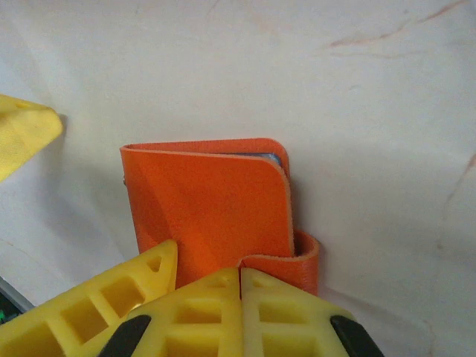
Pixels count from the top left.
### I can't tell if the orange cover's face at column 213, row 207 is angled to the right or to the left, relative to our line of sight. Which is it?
To the left

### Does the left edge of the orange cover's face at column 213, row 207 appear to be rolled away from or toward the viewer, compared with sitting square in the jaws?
Away from the viewer

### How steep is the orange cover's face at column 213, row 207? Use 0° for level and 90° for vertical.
2°

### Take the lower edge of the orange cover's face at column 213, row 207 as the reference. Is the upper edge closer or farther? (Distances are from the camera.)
Closer

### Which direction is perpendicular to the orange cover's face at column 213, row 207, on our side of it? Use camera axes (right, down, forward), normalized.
(-0.55, 0.27, -0.79)

